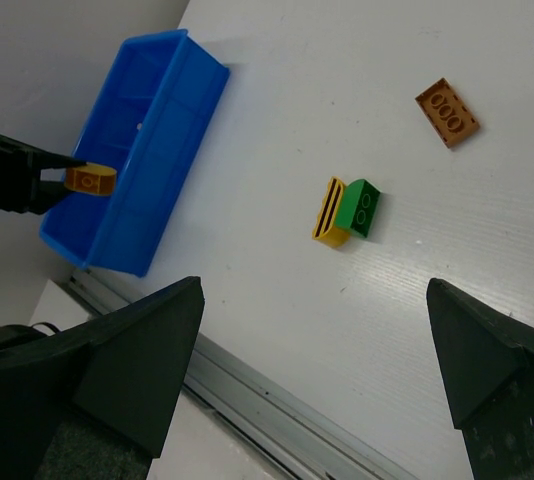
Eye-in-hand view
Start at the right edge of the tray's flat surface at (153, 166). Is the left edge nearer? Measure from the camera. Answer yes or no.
yes
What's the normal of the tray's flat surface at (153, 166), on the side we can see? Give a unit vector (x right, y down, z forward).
x=0.70, y=0.25, z=-0.67
